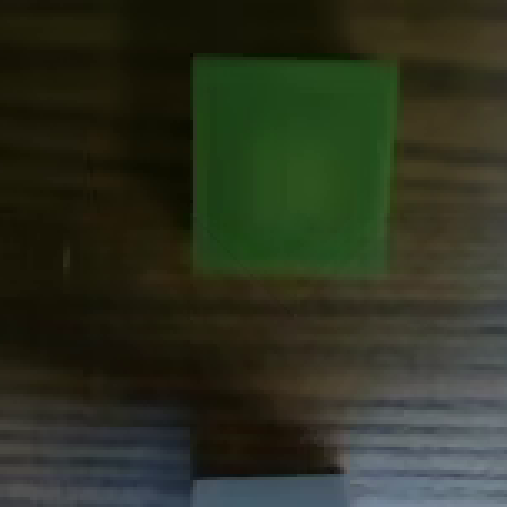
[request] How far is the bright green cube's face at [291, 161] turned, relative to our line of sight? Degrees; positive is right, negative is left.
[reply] 3
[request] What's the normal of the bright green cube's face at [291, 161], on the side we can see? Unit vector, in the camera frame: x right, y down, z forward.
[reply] (0.03, 0.07, -1.00)
